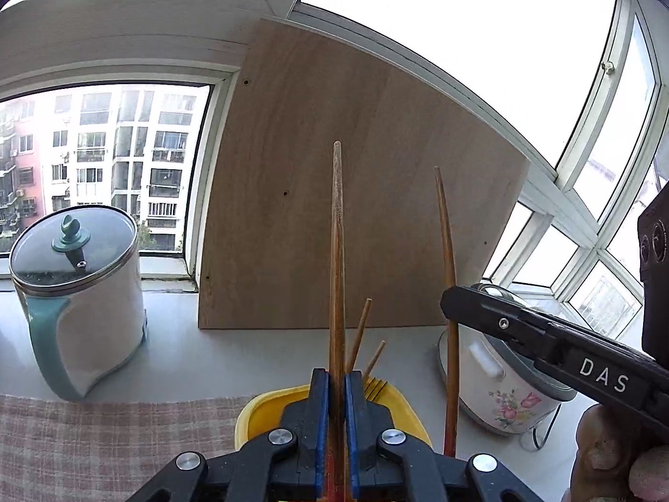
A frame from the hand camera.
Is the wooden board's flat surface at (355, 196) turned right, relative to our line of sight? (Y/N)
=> Y
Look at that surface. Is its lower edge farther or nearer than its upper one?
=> Farther
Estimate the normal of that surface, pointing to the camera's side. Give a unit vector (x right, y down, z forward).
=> (0.38, 0.42, -0.82)
